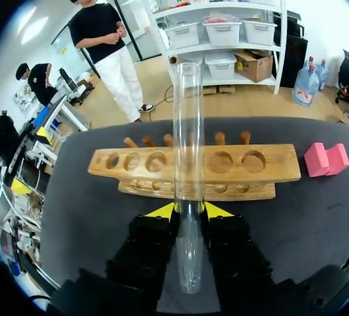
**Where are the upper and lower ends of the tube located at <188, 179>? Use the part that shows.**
<187, 62> and <192, 293>

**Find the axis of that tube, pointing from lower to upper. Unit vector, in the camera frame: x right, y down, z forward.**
x=0.00, y=-0.99, z=0.13

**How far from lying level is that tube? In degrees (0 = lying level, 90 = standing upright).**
20 deg

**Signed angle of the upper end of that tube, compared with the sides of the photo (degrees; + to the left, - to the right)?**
1

